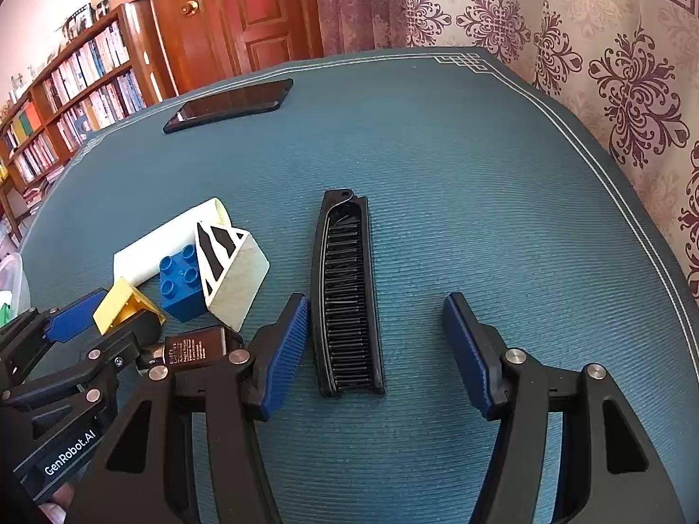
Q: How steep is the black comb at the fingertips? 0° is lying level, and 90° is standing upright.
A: 5°
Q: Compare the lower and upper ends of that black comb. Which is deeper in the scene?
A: Upper
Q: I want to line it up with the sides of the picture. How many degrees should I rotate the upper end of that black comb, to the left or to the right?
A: Turn it 1° right
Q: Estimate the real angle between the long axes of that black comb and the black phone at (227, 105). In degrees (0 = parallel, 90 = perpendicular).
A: 88°
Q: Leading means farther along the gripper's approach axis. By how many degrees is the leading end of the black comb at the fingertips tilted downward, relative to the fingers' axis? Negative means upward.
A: -39
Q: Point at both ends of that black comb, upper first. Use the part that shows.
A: (343, 189) and (347, 396)
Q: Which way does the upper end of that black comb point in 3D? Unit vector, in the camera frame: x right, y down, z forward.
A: (-0.02, -0.88, 0.48)
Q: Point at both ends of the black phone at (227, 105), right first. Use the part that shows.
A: (294, 90) and (162, 125)
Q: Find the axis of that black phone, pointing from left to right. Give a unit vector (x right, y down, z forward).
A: (0.99, -0.10, -0.08)
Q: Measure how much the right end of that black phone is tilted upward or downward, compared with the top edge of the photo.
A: 15° up
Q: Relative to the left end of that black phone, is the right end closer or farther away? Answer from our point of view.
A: Closer
